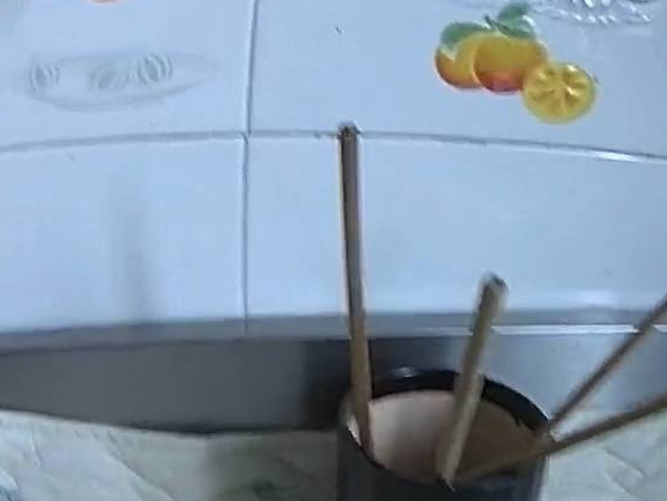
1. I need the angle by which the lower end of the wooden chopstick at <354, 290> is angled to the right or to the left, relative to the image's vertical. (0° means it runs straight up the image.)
3° to the right.
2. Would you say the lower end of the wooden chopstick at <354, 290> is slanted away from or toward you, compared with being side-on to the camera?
Away from me.
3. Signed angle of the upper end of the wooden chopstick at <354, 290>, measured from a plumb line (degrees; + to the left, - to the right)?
6
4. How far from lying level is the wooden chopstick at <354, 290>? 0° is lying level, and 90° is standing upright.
83°.
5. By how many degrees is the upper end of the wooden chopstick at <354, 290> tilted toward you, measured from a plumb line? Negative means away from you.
3
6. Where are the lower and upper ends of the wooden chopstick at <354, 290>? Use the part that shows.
<366, 458> and <347, 123>
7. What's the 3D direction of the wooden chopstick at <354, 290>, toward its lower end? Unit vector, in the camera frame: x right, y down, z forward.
(0.07, 0.91, 0.41)
